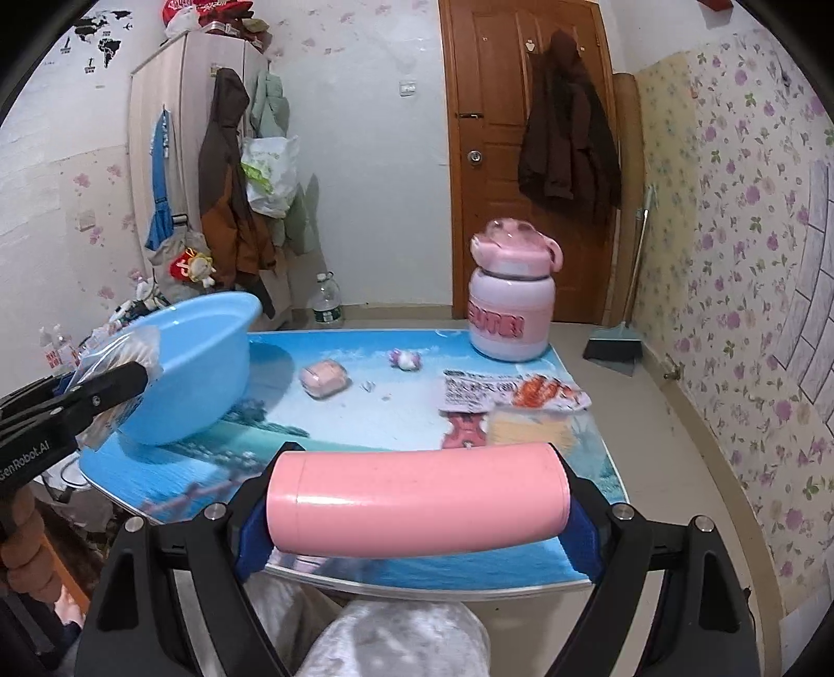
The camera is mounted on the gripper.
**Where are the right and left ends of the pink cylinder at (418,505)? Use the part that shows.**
(569,487) and (266,500)

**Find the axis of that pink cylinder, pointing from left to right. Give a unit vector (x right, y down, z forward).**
x=1.00, y=-0.01, z=0.08

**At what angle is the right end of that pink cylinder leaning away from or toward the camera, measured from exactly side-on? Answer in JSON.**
{"direction": "away", "degrees": 5}

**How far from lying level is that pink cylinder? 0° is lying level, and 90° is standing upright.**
4°

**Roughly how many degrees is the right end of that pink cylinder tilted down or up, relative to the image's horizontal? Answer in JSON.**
{"direction": "up", "degrees": 2}

